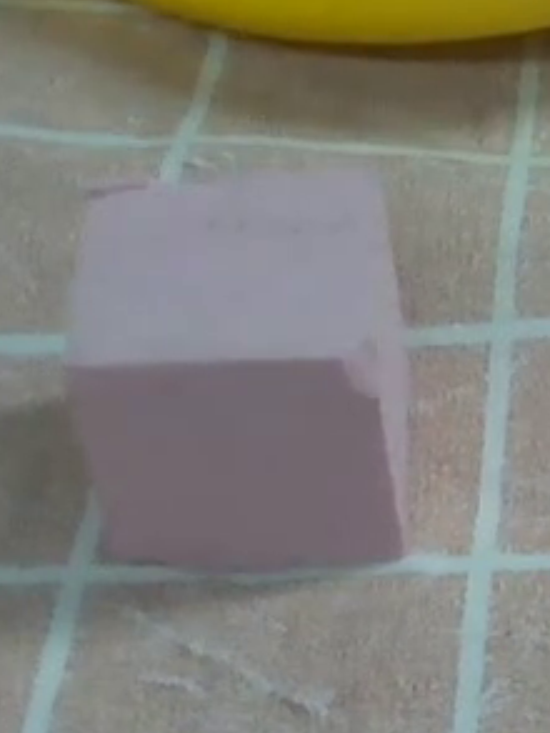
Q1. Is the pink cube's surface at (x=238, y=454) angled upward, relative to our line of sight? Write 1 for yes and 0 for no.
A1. 0

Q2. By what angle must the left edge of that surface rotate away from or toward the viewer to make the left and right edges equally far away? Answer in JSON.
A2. {"turn": "toward", "degrees": 8}

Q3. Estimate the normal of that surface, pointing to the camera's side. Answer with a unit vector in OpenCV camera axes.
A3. x=-0.09, y=0.69, z=-0.71

